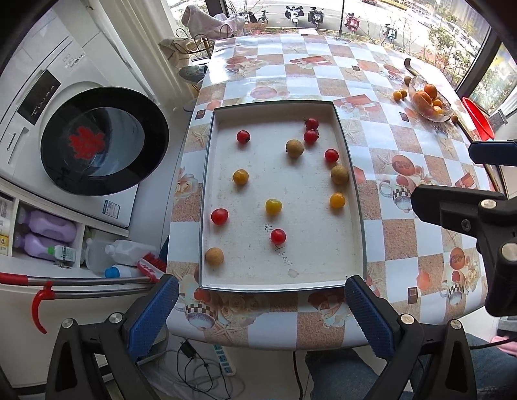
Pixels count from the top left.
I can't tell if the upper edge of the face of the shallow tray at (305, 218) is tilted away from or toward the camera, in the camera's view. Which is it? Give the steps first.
Normal (right, down, forward): (-0.12, -0.34, -0.93)
Result: away from the camera
